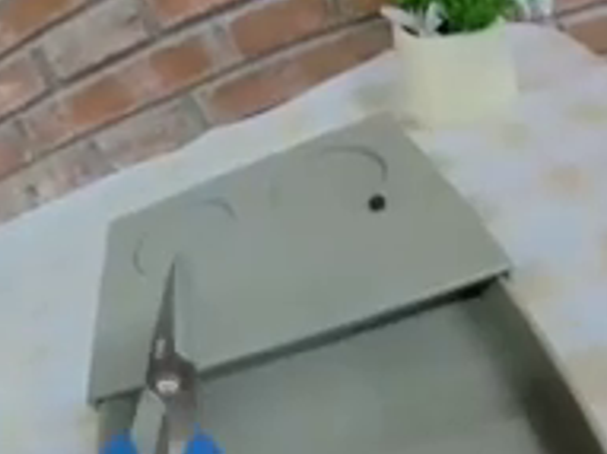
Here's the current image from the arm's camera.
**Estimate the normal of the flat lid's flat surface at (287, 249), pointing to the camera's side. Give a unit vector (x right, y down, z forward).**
x=-0.26, y=-0.74, z=-0.62

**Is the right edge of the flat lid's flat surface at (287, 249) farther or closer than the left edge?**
Closer

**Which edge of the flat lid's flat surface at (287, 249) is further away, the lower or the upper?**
Upper

